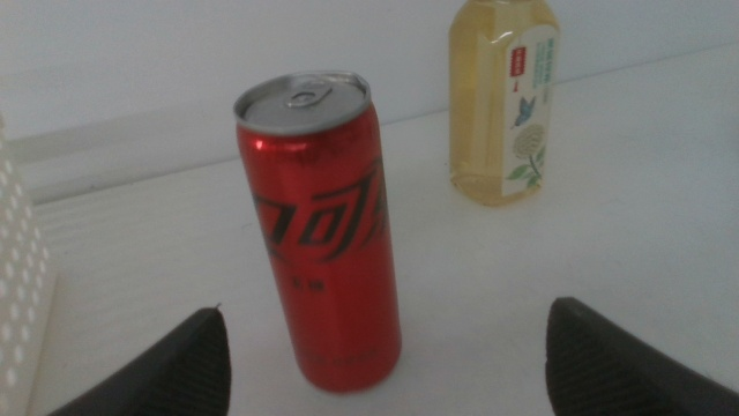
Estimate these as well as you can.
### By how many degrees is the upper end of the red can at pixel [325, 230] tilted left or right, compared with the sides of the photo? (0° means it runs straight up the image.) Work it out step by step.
Ends: upper [298, 73]; lower [353, 390]
Result: 10 degrees left.

